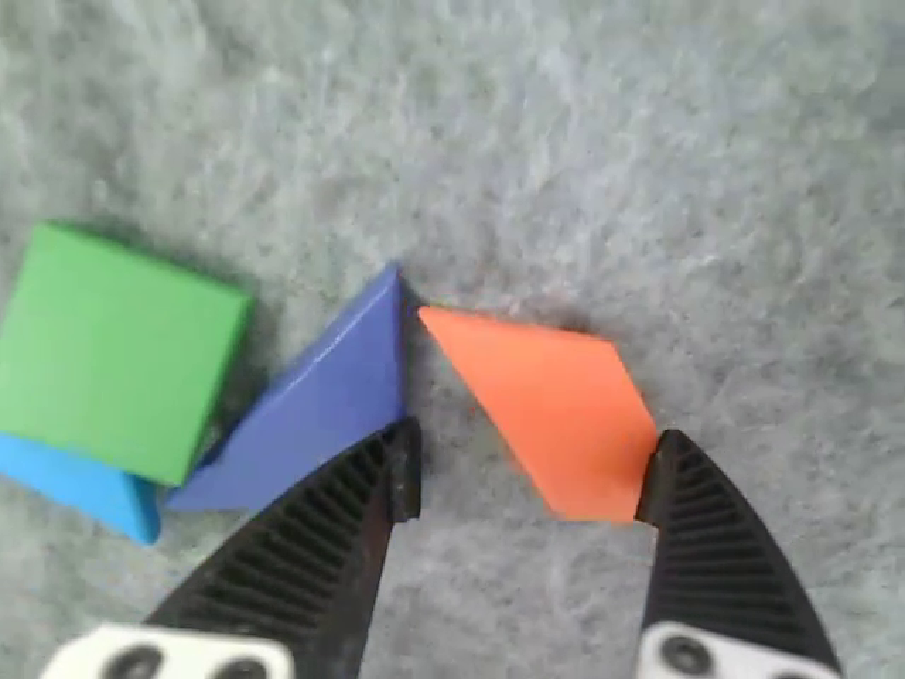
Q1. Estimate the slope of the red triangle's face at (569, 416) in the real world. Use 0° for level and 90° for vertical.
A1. 3 deg

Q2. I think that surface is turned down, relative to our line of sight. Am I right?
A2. yes

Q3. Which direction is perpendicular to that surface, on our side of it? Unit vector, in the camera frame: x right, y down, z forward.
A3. [0.01, 0.49, -0.87]

